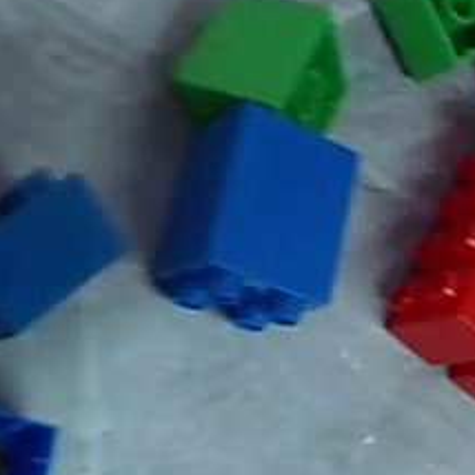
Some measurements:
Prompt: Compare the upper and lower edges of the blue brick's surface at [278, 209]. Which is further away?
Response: the upper edge

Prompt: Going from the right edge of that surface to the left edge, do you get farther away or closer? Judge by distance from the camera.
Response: closer

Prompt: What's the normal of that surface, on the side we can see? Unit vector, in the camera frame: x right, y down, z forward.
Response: (0.46, -0.15, -0.88)

